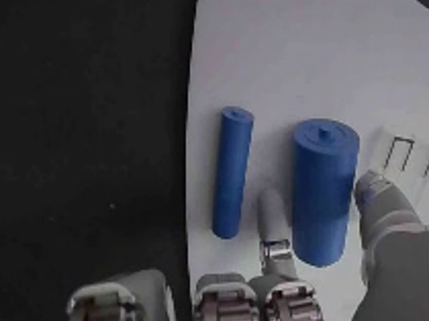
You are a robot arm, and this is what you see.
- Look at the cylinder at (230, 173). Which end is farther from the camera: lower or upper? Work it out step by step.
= Ends: upper (239, 108); lower (225, 238)
Axis, lower to upper (right, down, forward): (0.09, -0.88, -0.47)
Result: Lower.
